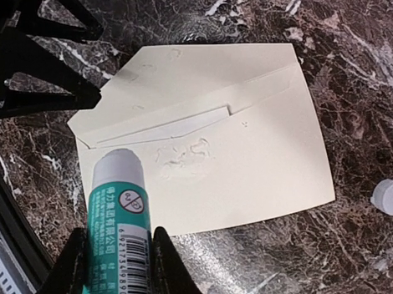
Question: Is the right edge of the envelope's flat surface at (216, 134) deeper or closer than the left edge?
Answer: closer

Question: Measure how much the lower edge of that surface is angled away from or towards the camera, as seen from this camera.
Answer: towards by 3°

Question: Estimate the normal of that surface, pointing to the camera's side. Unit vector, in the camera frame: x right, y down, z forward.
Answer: (-0.26, -0.01, -0.97)

